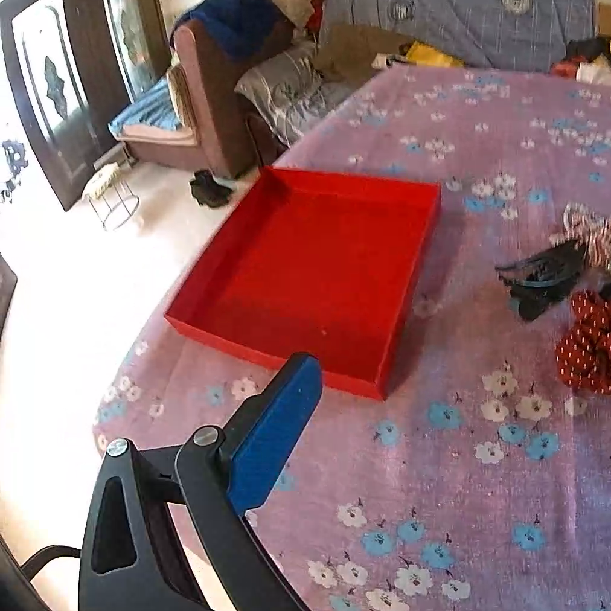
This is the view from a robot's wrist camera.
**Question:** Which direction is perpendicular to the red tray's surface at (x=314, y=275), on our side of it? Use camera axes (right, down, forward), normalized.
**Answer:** [-0.30, -0.55, -0.78]

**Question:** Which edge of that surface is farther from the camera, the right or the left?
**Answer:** The left edge

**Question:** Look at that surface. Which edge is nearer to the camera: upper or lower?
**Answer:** The lower edge

